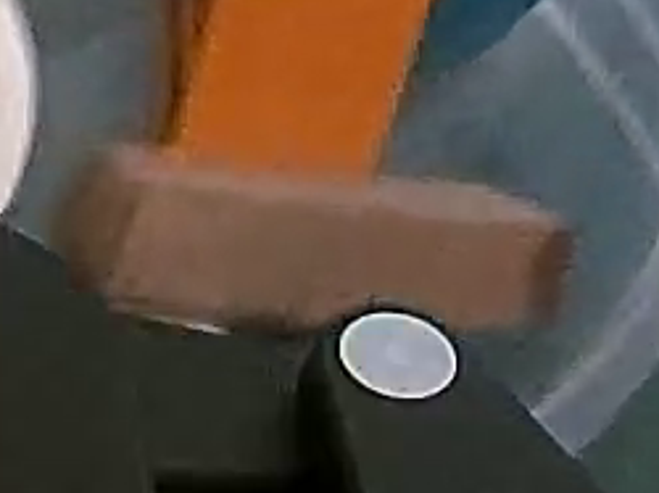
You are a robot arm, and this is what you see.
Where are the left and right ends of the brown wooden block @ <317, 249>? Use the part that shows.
<62, 221> and <570, 265>
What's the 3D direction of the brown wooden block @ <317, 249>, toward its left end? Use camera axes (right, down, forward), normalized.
[-0.90, -0.12, -0.41]
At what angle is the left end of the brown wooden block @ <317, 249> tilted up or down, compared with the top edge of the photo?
5° up
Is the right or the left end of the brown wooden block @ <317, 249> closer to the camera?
the left end
